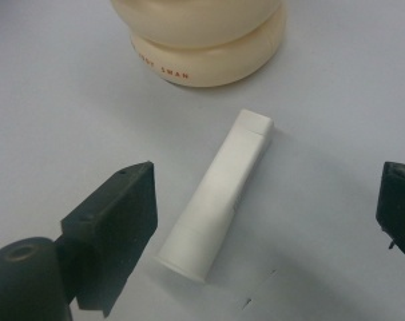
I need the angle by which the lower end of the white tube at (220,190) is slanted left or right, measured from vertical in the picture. 27 degrees left
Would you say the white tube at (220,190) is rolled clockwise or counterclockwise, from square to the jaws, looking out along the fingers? clockwise
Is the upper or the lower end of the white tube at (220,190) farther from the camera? upper
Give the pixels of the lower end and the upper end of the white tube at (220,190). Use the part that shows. (178,272) and (259,114)
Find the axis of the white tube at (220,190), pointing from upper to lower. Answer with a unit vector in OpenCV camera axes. x=-0.46, y=0.83, z=-0.32
